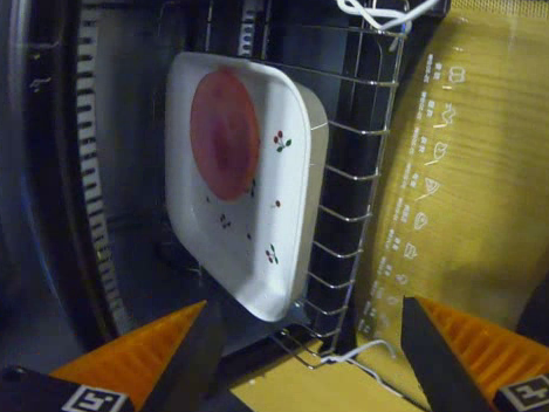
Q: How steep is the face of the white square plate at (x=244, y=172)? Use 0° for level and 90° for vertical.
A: 1°
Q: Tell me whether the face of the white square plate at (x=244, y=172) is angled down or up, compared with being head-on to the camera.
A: down
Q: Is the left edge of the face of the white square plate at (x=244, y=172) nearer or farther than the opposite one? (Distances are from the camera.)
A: farther
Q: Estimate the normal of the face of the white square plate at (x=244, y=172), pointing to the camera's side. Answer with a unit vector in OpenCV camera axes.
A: (-0.73, 0.24, -0.63)
